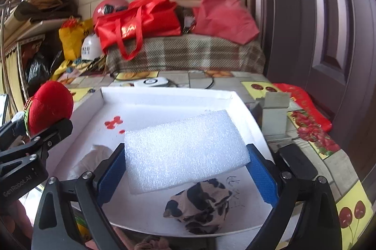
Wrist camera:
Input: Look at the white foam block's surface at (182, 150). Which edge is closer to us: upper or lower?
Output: lower
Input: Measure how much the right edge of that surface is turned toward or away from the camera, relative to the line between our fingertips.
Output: 0°
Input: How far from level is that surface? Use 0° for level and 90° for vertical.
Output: 21°
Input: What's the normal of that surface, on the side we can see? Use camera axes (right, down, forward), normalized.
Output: (0.01, -0.48, -0.88)
